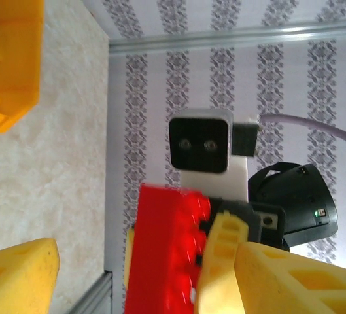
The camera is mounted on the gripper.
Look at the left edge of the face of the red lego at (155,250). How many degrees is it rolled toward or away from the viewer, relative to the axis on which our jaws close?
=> 24° away
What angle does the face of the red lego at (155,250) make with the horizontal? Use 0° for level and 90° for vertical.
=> 78°
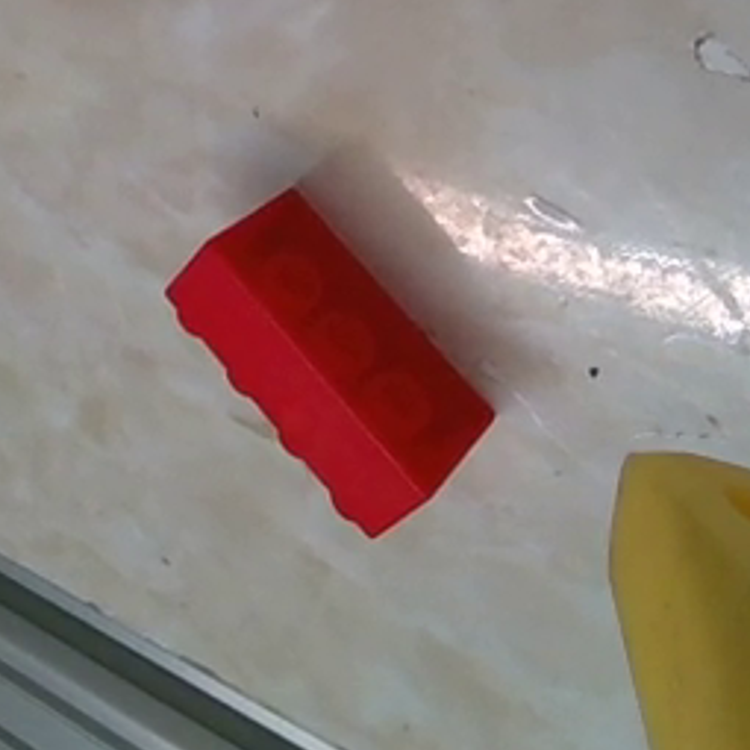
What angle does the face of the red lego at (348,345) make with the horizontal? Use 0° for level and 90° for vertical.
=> 89°
